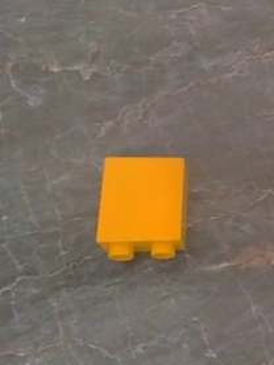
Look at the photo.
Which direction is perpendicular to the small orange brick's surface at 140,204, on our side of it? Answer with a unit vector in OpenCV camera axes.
(-0.21, -0.39, -0.90)
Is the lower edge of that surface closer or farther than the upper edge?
Closer
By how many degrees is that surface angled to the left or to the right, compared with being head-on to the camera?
Left by 13 degrees
